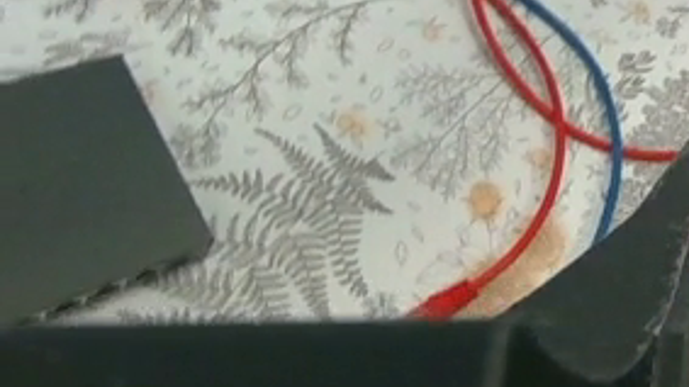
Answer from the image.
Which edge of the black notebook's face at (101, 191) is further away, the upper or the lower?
Upper
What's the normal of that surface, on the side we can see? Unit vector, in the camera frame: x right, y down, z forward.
[0.24, -0.35, -0.91]
